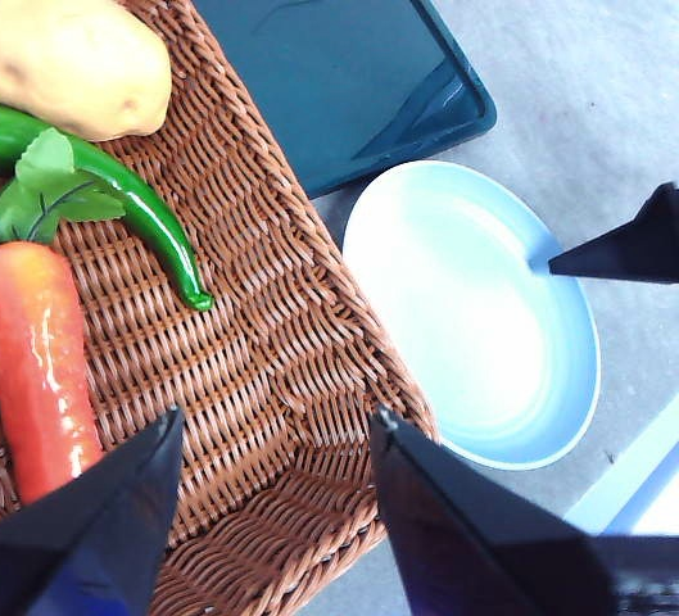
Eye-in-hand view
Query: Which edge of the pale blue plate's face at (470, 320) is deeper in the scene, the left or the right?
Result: the right edge
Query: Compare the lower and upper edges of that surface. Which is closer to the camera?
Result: the lower edge
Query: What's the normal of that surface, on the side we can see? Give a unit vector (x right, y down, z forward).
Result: x=0.50, y=-0.33, z=-0.80
